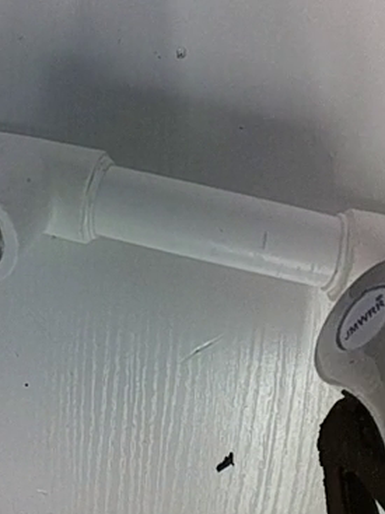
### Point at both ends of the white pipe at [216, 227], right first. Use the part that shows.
[339, 254] and [94, 200]

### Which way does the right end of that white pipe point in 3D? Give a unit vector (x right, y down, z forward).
x=0.97, y=0.22, z=-0.02

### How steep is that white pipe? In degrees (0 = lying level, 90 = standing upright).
0 deg.

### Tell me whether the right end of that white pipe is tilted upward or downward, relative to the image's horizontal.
Downward.

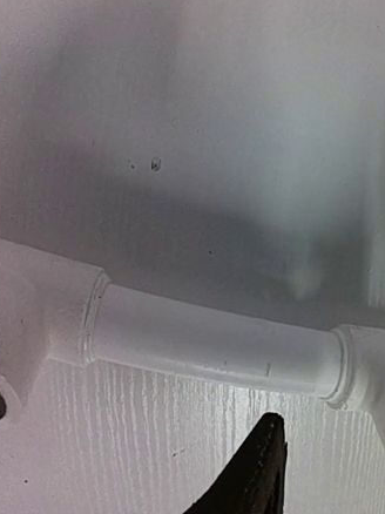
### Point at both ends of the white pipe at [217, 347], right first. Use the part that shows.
[340, 369] and [96, 317]

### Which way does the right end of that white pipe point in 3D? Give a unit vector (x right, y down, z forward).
x=0.97, y=0.26, z=0.03

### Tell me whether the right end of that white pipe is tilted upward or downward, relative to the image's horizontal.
Downward.

